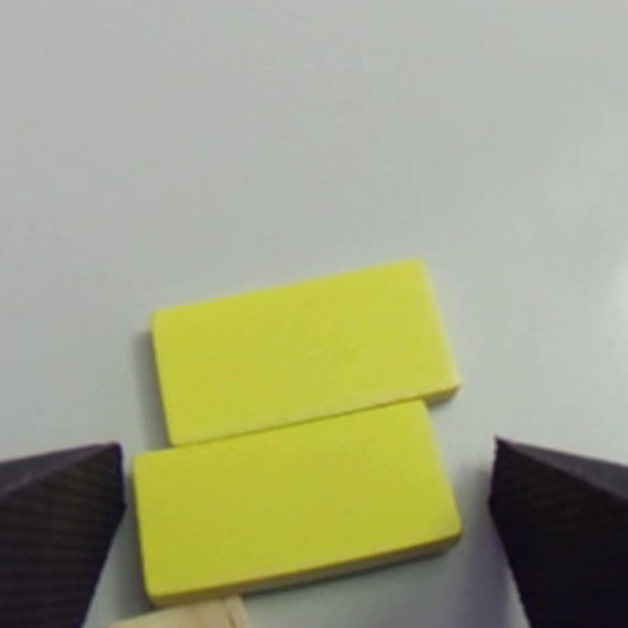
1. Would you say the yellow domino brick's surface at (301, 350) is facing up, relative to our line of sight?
Yes.
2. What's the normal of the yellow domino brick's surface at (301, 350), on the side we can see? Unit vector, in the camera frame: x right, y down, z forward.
[0.00, -0.36, -0.93]
